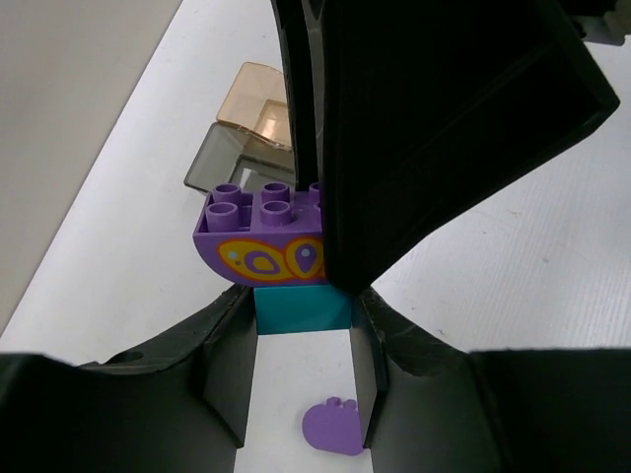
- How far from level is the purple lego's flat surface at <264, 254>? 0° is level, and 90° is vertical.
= 53°
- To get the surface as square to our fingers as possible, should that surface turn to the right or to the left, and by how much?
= turn it 4° left
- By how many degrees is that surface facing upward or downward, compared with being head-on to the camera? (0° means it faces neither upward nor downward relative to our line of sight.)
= 36° down
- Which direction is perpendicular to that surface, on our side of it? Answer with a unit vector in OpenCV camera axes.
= [0.07, 0.55, -0.83]
